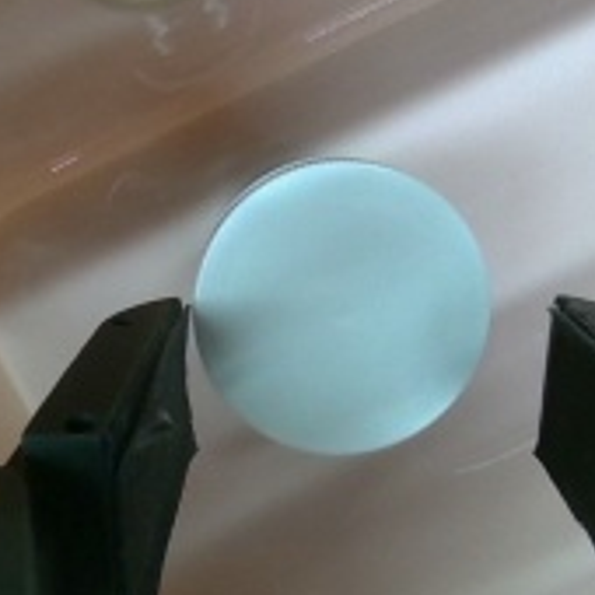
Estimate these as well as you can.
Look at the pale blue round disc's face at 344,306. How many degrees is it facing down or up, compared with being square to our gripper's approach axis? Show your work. Normal (right, down, forward): x=-0.07, y=0.05, z=-1.00
Fingers: x=0.00, y=-0.29, z=0.96
Result: 14 degrees up.
